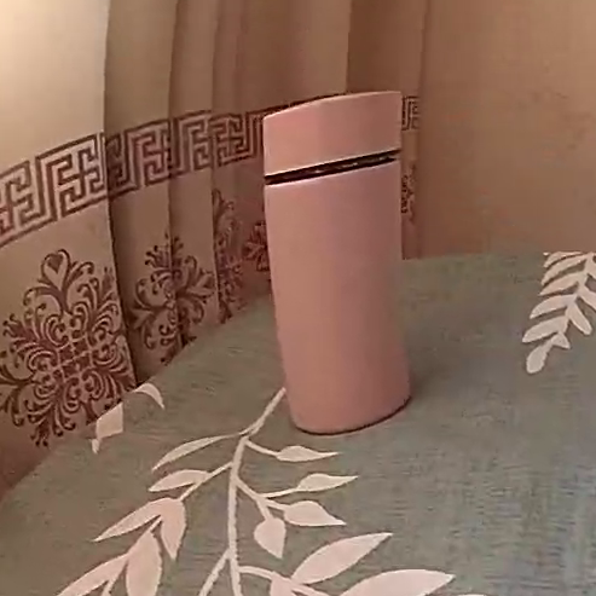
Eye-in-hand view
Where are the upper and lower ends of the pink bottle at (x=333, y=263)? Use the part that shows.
(x=334, y=95) and (x=347, y=432)

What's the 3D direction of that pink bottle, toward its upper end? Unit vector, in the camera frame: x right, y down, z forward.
[-0.15, -0.96, -0.23]

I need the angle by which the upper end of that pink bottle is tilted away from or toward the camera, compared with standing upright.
0°

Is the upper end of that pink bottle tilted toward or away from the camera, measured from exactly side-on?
toward

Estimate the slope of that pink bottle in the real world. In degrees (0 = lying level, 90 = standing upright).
88°

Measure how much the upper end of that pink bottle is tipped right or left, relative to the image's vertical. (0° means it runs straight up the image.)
2° left

